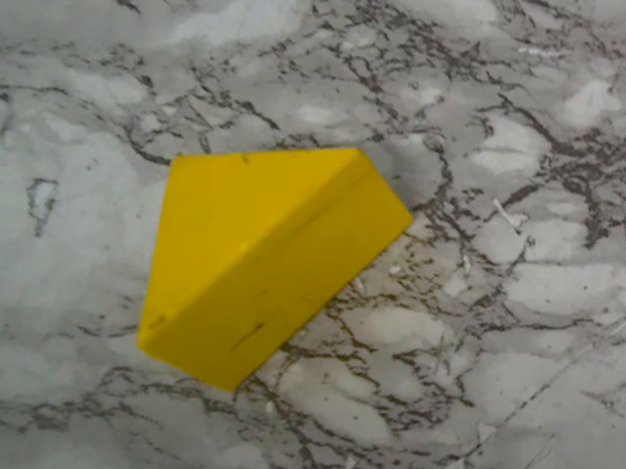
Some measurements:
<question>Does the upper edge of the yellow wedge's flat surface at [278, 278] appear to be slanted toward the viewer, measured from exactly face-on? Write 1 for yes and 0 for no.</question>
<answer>1</answer>
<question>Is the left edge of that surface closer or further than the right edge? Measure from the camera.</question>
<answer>Closer.</answer>
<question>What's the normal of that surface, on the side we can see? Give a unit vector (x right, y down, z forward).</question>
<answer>x=0.50, y=0.56, z=-0.66</answer>
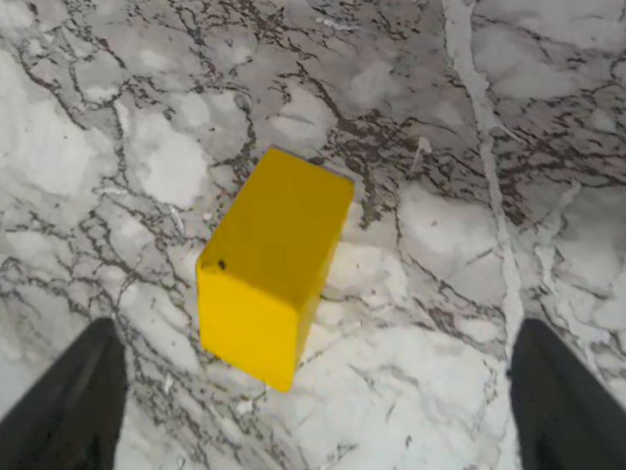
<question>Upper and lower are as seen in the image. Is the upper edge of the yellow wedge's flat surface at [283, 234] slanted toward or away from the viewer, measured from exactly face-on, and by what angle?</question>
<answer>Away by 34 degrees.</answer>
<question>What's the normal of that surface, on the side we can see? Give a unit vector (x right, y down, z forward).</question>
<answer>x=0.05, y=-0.55, z=-0.83</answer>
